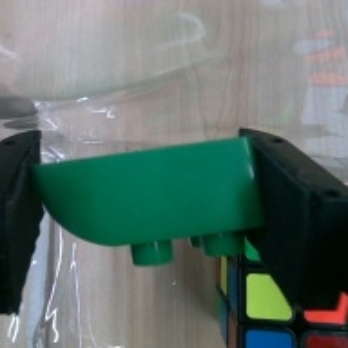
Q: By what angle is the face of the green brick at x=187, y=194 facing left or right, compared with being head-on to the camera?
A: Right by 14 deg.
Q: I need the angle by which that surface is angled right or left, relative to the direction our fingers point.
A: Right by 2 deg.
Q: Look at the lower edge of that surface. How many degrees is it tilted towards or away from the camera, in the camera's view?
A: Away by 6 deg.
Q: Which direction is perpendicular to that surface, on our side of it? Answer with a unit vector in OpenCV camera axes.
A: (0.21, 0.06, -0.98)
